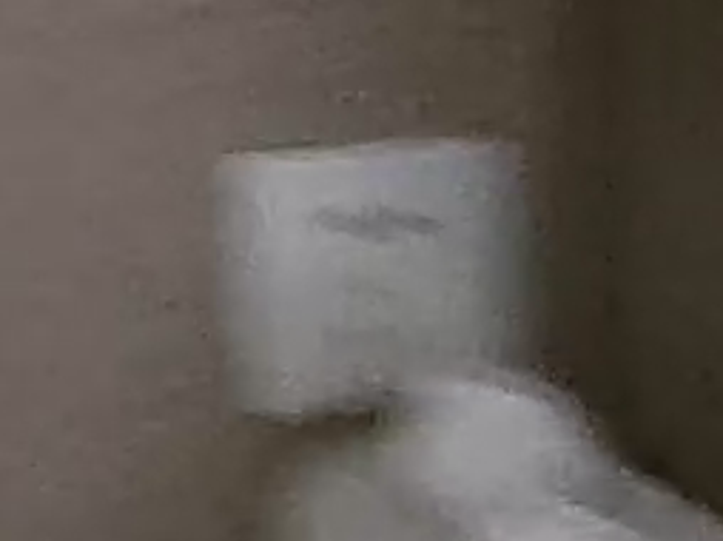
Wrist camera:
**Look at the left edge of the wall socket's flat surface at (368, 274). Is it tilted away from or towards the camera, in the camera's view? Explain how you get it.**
Normal (right, down, forward): x=0.31, y=0.17, z=-0.94
Result: Towards the camera

